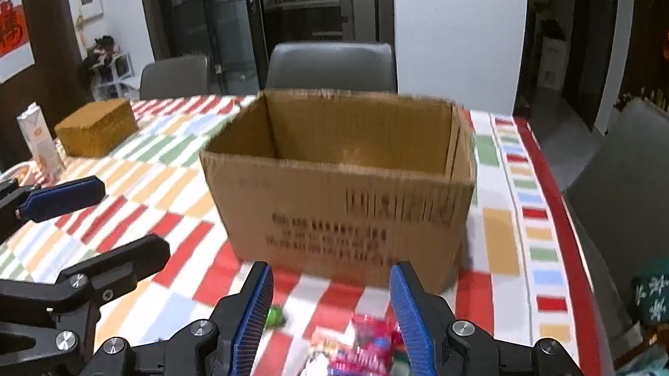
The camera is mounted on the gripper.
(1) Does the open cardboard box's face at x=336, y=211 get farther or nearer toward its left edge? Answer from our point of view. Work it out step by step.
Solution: Normal (right, down, forward): [-0.27, 0.62, -0.74]
Result: Farther.
